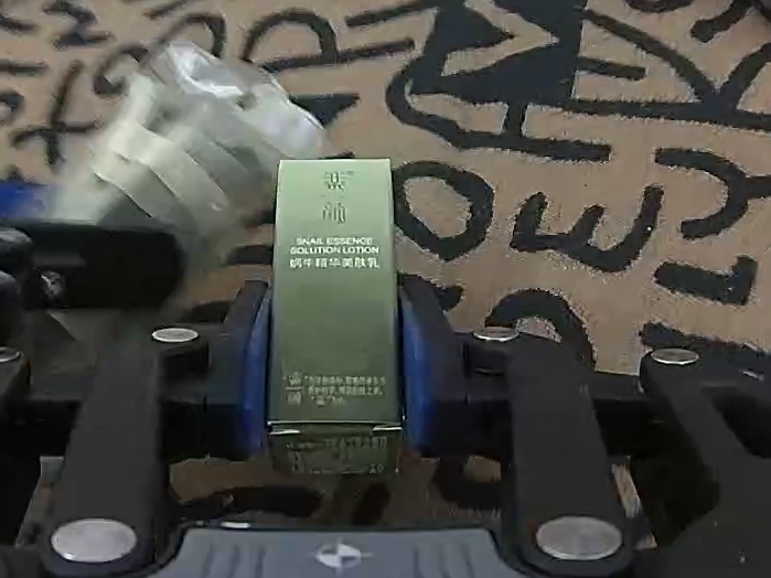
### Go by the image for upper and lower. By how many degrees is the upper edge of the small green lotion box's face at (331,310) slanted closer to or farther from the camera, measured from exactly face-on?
Farther by 30 deg.

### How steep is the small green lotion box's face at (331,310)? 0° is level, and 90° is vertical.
4 deg.

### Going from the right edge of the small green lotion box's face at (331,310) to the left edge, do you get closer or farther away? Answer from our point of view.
Farther away.

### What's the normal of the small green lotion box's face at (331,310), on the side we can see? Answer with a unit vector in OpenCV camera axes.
[-0.07, -0.52, -0.85]

